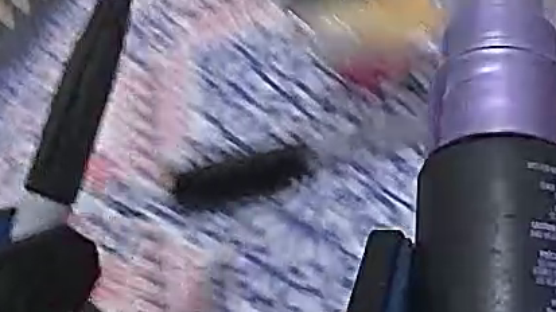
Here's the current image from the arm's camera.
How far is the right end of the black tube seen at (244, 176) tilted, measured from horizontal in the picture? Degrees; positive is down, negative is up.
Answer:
-13
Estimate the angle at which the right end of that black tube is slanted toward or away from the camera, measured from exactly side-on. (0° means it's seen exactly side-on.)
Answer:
21° toward
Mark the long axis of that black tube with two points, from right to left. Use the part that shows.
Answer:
(316, 158) and (172, 193)
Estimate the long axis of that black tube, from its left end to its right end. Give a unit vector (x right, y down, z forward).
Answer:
x=0.92, y=-0.23, z=-0.32
